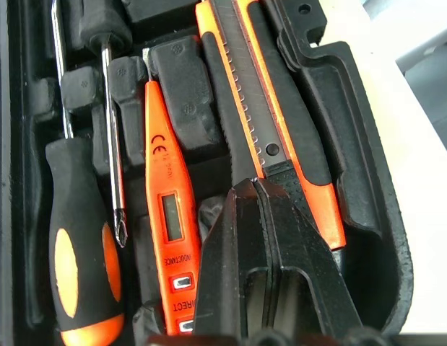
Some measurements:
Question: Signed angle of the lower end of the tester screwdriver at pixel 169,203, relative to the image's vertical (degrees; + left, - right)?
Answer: -7

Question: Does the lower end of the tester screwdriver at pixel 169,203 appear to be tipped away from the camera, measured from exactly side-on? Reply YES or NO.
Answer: NO

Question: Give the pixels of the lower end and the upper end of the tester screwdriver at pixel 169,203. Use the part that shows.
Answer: 186,333 and 154,80

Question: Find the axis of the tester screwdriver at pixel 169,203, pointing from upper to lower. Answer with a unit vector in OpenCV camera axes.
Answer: (0.17, 0.95, -0.28)

